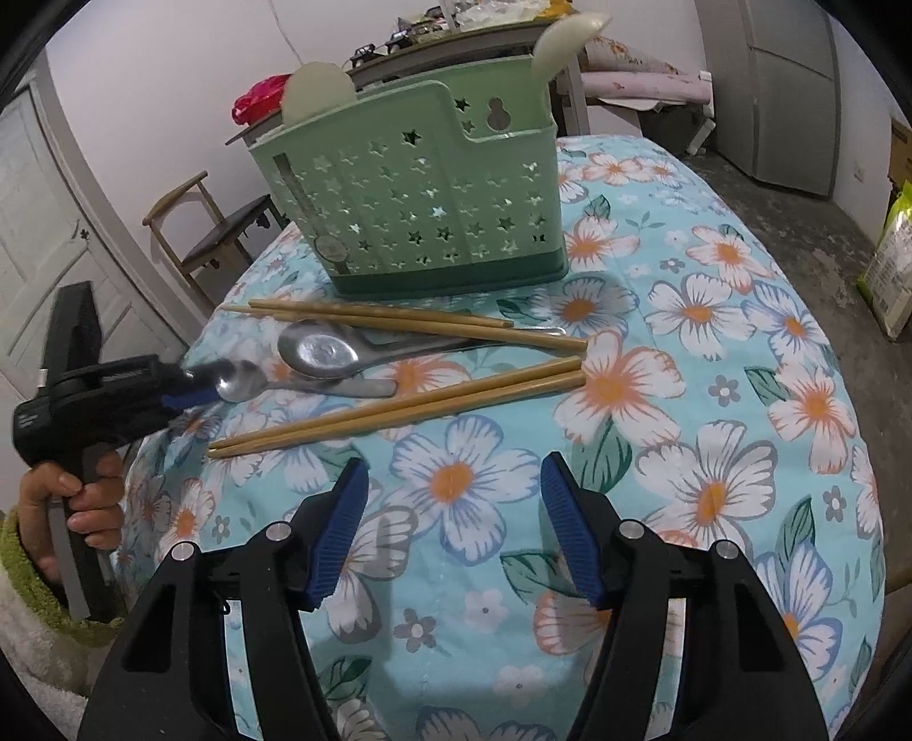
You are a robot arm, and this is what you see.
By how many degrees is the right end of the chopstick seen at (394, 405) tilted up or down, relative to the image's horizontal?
Up by 13°
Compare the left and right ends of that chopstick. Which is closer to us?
Right
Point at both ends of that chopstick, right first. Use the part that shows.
(581, 360) and (208, 446)
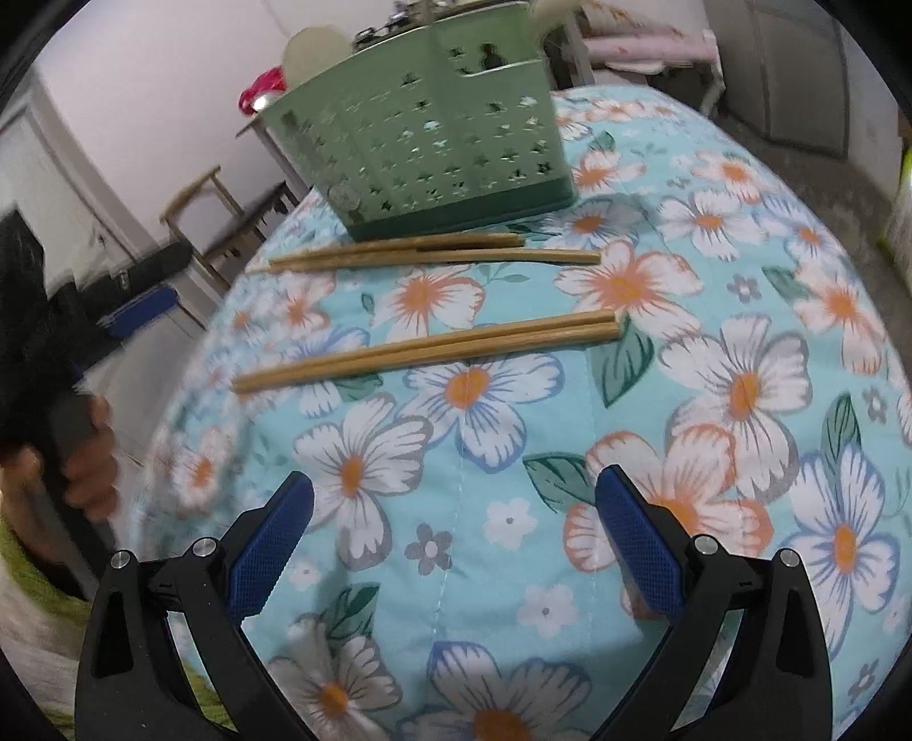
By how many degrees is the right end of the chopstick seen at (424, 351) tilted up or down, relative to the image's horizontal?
Up by 9°
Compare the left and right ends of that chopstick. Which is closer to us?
Right
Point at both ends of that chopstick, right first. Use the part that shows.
(618, 323) and (232, 386)
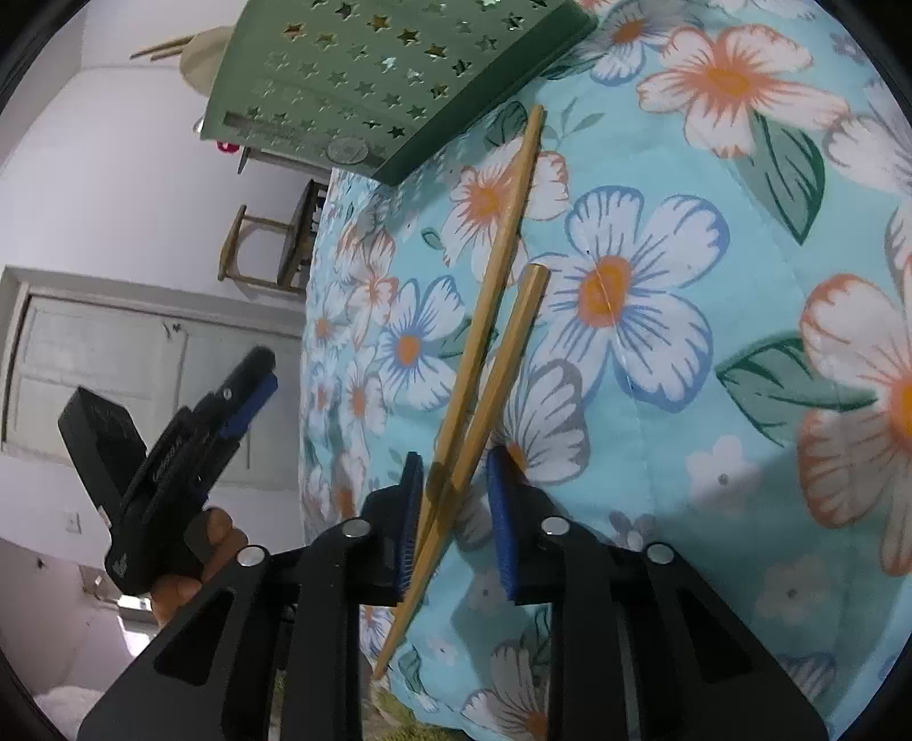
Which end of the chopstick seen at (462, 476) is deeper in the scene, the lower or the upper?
Lower
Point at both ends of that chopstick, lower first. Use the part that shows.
(374, 679) and (539, 264)
